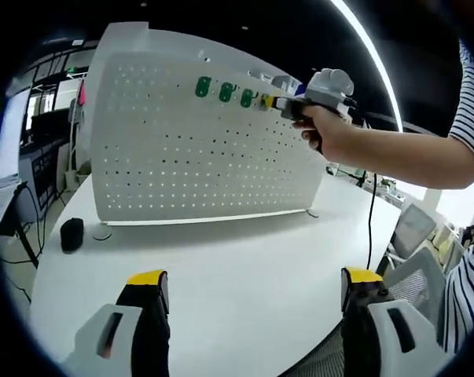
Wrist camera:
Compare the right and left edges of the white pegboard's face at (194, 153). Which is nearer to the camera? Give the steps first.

Normal (right, down, forward): x=0.44, y=0.40, z=-0.80
Result: Left

